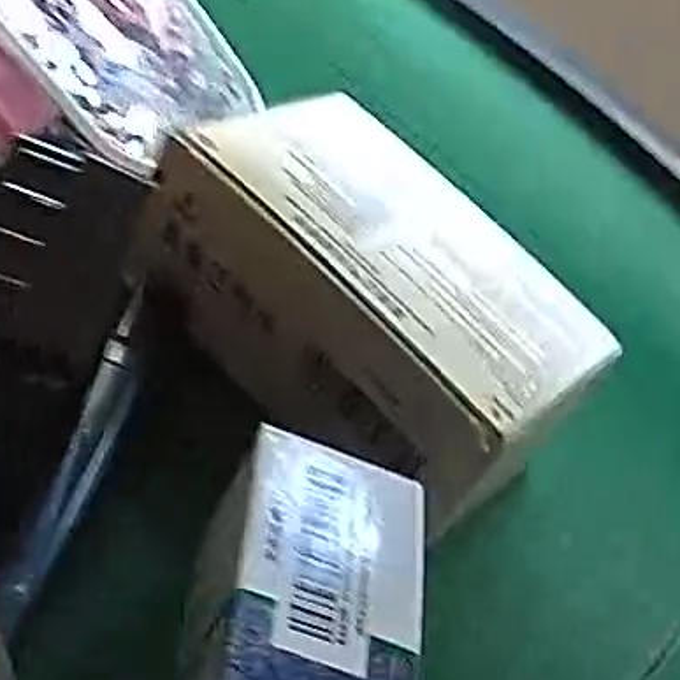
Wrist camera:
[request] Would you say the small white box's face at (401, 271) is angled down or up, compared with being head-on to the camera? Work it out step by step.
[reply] Normal (right, down, forward): (0.45, -0.68, -0.58)
Result: Up
